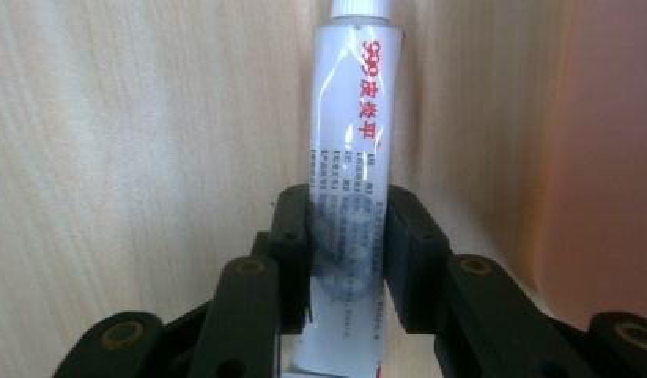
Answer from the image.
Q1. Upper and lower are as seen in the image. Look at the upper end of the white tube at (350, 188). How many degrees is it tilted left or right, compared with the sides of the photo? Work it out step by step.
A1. Ends: upper (355, 0); lower (344, 376)
Result: 2 degrees right

